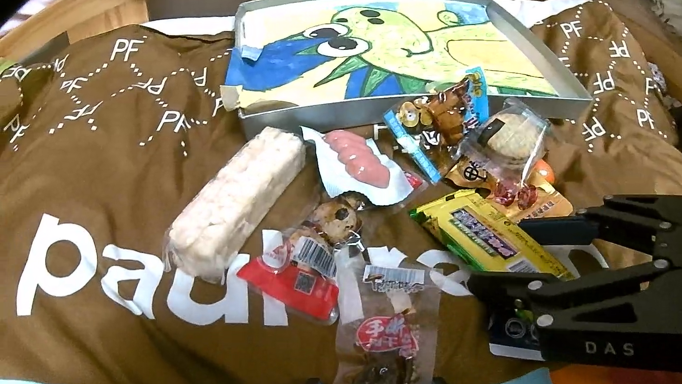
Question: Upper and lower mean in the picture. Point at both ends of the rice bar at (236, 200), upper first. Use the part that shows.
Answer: (298, 135) and (180, 269)

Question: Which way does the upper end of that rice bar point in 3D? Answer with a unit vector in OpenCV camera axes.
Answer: [0.34, -0.55, 0.76]

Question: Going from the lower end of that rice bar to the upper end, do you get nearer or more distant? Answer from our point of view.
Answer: more distant

